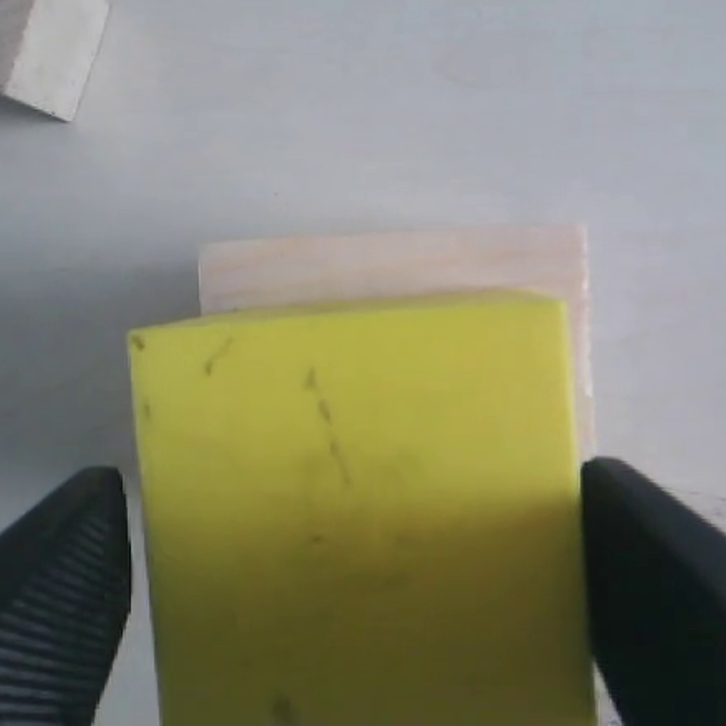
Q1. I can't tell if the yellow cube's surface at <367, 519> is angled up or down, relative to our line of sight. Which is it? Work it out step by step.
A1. Normal (right, down, forward): (-0.06, 0.10, -0.99)
Result: Down.

